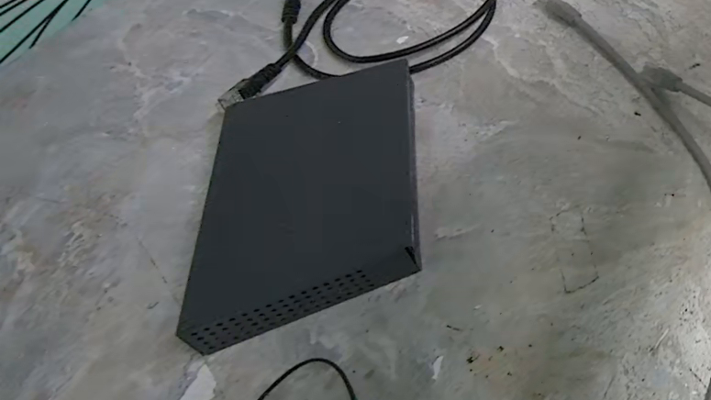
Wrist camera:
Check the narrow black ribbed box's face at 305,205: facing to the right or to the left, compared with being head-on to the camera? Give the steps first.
Normal (right, down, forward): [-0.40, -0.59, -0.70]
Result: to the left
